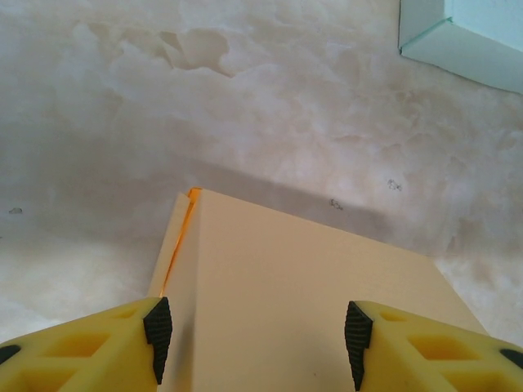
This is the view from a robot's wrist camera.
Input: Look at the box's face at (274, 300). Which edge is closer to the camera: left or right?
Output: The left edge.
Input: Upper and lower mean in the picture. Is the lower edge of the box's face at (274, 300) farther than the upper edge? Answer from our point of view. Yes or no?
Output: No.
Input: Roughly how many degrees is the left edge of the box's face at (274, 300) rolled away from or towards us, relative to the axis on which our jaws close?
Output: 26° towards us.
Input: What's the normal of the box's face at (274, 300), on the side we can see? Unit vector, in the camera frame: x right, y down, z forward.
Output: [0.44, -0.74, -0.51]
